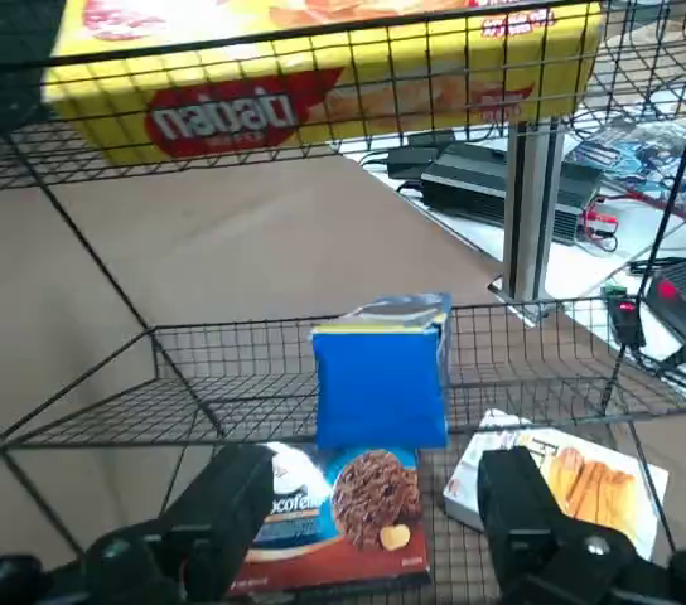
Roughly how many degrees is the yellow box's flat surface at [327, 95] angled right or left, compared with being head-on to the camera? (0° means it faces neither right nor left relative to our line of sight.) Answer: 5 degrees left
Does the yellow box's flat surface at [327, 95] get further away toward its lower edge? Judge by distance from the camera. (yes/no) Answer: yes
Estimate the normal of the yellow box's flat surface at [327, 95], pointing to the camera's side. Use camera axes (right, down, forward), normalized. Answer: (-0.04, 0.85, -0.53)
